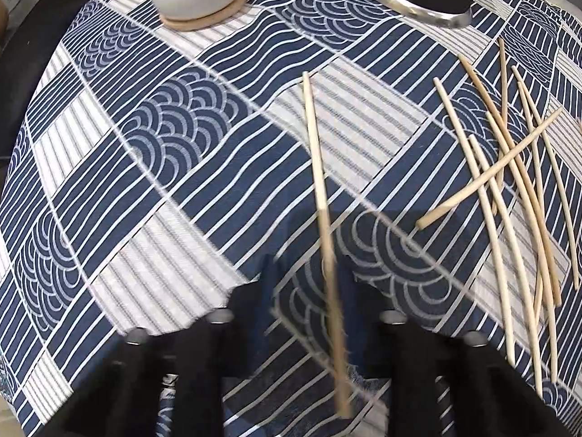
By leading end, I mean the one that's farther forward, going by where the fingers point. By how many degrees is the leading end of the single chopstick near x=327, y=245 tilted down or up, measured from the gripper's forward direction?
Up by 56°
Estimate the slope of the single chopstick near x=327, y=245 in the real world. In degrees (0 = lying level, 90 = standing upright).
0°
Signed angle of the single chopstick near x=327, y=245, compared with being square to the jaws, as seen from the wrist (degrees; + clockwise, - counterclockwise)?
-7
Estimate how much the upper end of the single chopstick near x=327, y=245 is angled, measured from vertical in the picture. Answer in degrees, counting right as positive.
-7
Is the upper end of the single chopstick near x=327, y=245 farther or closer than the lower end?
Farther
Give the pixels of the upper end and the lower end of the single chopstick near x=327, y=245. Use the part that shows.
x=304, y=72 and x=344, y=417
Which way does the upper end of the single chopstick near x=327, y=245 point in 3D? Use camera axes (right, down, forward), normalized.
(-0.08, -0.96, 0.25)
